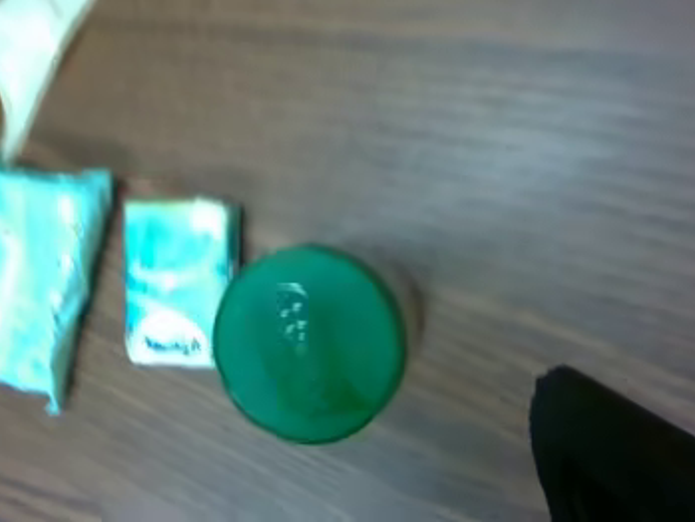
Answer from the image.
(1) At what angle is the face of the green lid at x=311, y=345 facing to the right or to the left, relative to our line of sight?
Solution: Left by 11°
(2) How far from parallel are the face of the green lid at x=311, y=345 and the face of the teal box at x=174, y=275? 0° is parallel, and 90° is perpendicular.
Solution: 2°
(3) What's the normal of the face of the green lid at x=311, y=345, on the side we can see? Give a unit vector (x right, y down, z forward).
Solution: (-0.14, 0.04, -0.99)
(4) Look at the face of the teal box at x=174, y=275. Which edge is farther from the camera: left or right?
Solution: Left
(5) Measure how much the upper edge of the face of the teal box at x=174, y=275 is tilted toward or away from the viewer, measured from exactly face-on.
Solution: Toward by 2°
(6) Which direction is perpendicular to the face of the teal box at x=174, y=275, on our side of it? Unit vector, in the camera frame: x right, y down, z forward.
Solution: (-0.11, 0.01, -0.99)
